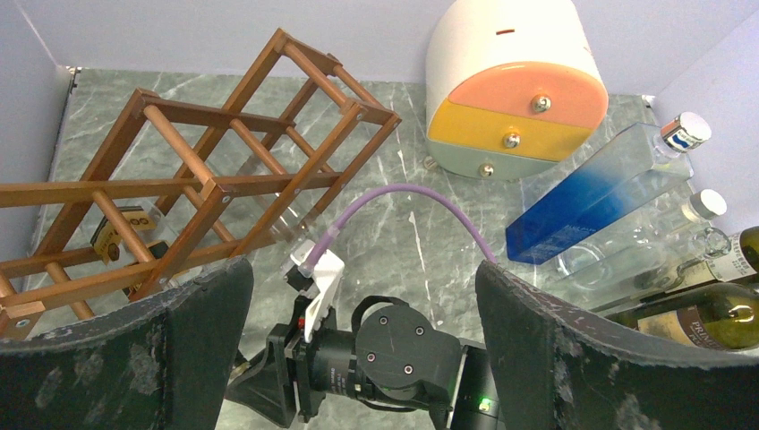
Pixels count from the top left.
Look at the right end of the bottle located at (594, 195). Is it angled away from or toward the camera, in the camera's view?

toward

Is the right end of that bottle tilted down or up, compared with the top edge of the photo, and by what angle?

up by 35 degrees

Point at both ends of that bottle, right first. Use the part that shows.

(702, 120) and (507, 255)

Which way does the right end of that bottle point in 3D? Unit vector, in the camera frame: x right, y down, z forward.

x=0.23, y=-0.45, z=-0.86

